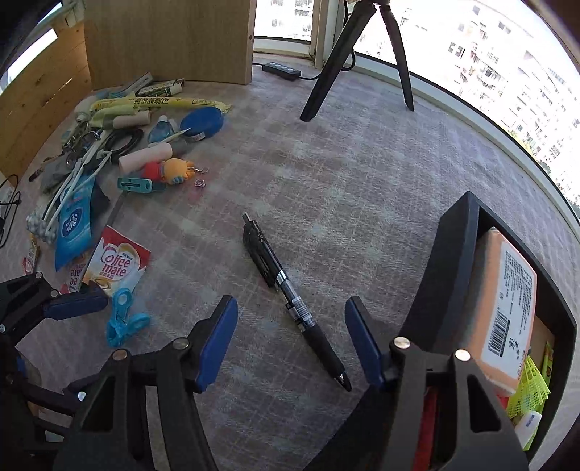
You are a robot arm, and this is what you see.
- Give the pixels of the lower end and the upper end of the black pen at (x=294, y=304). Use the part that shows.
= (x=350, y=390) and (x=240, y=214)
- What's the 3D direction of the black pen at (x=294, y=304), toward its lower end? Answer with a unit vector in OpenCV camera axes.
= [0.52, 0.78, -0.34]
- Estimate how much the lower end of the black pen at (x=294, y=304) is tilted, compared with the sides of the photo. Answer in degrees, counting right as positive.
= 32
